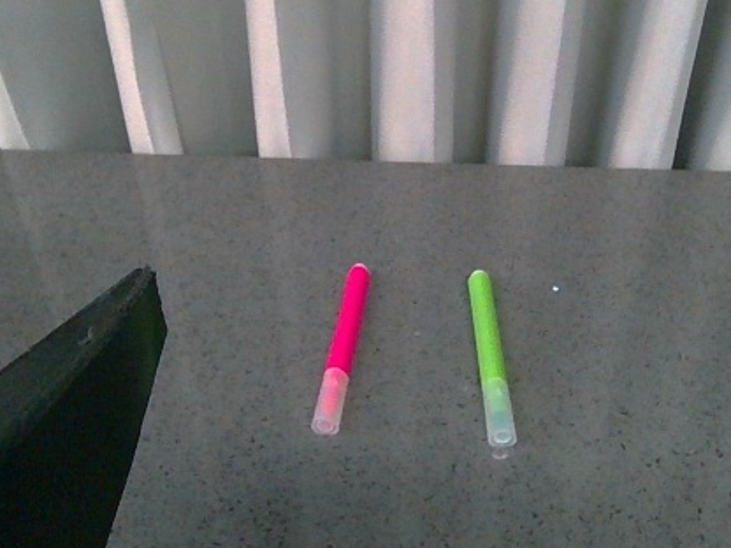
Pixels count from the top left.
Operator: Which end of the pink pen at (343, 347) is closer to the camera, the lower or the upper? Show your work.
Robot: Ends: lower (323, 435); upper (362, 264)
Axis, upper to lower (right, down, forward): [-0.14, 0.65, -0.74]
Result: Lower
